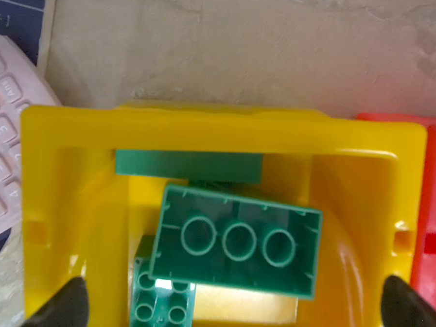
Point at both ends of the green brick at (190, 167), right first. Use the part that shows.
(262, 169) and (114, 165)
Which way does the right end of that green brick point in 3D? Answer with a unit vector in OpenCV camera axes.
(1.00, 0.03, 0.03)
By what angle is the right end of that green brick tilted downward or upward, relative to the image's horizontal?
Down by 2 deg.
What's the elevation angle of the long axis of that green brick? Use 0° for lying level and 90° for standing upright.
2 deg.
